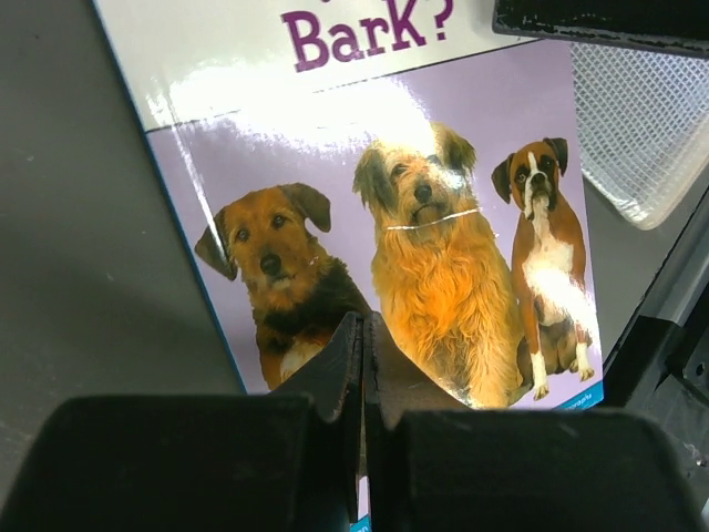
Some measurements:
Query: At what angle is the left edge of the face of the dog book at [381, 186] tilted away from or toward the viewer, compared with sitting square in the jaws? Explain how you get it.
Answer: Normal (right, down, forward): (0.36, 0.19, -0.92)
Line between the fingertips: (1.00, 0.00, -0.03)
Result: Toward by 23°
